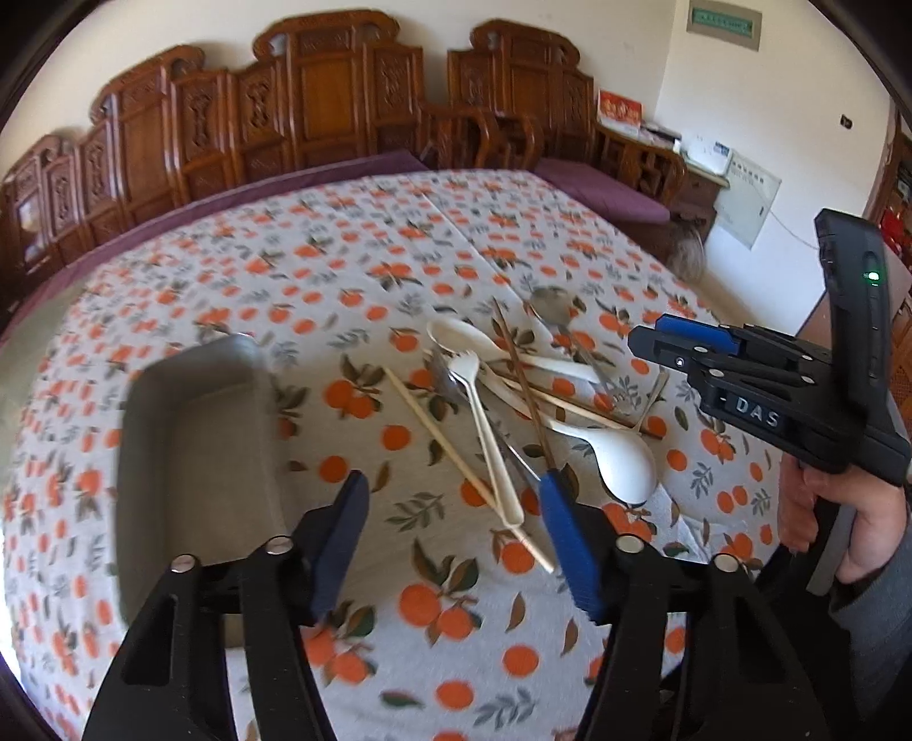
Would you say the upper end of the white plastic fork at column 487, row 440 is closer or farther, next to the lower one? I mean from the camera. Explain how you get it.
Ends: upper column 459, row 353; lower column 515, row 527
Axis, lower to upper (right, down, forward): [-0.28, -0.87, 0.41]
Result: farther
